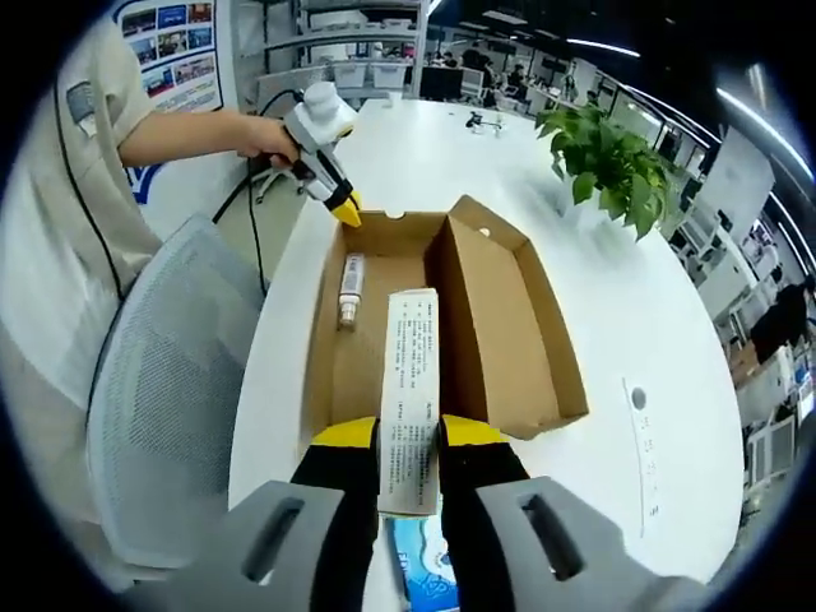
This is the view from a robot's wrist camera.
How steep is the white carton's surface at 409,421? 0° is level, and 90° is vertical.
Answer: 9°
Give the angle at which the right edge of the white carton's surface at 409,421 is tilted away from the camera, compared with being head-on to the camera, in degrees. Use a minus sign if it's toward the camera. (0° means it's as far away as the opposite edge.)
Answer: -4
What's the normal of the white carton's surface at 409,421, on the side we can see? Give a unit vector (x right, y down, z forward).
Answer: (-0.08, -0.52, -0.85)
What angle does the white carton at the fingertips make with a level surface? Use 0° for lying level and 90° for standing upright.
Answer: 3°
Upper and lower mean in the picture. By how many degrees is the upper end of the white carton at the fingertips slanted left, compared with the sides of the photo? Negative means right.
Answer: -1
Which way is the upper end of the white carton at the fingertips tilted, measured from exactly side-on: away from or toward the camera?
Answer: away
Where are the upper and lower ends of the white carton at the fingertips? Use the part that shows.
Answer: 411,289 and 407,514
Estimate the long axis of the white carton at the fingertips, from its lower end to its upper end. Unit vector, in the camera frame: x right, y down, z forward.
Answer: (0.02, -0.85, 0.53)
